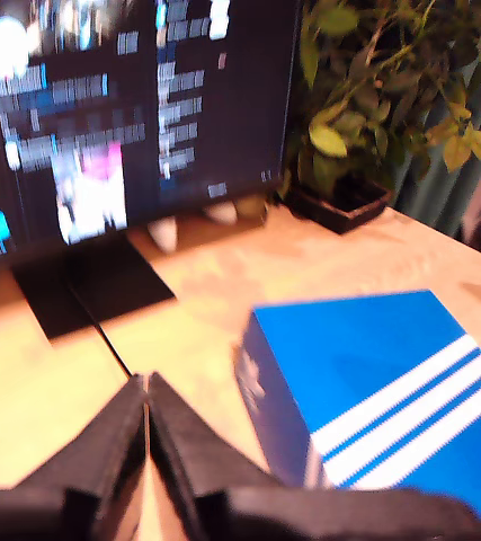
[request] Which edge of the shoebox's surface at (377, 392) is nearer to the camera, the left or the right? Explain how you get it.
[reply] Normal (right, down, forward): (0.14, -0.77, -0.62)
Result: The left edge.
